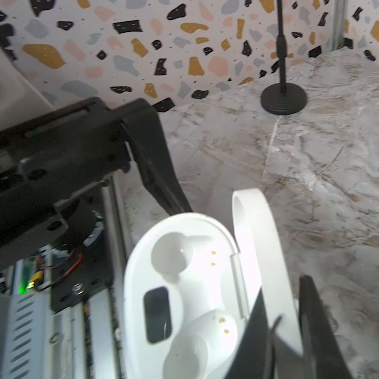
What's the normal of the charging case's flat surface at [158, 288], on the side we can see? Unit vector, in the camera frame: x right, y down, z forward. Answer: (-0.04, -0.25, -0.97)
